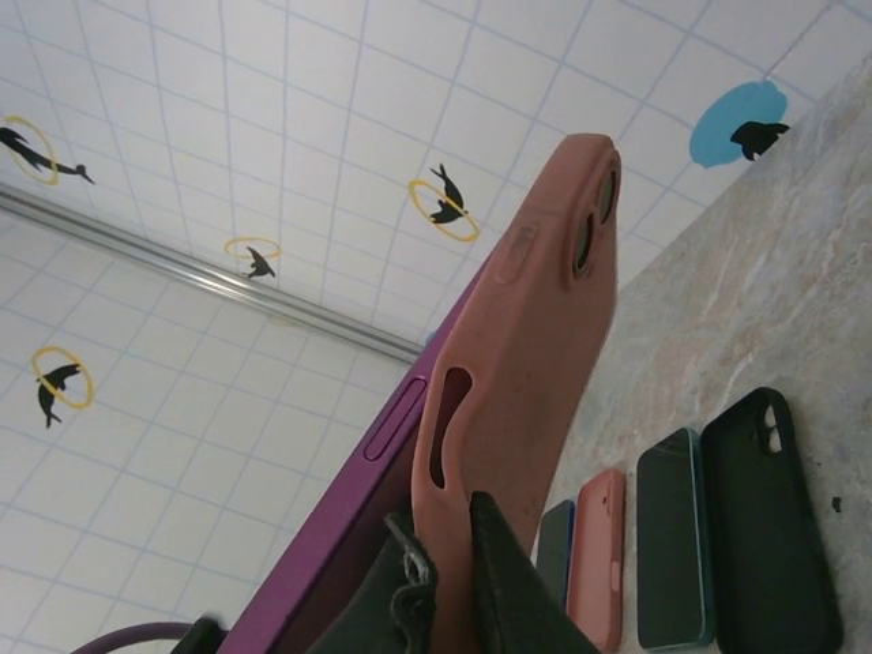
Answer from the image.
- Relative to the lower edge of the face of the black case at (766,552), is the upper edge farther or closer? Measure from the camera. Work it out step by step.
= Normal (right, down, forward): x=-0.93, y=-0.36, z=-0.06
Result: farther
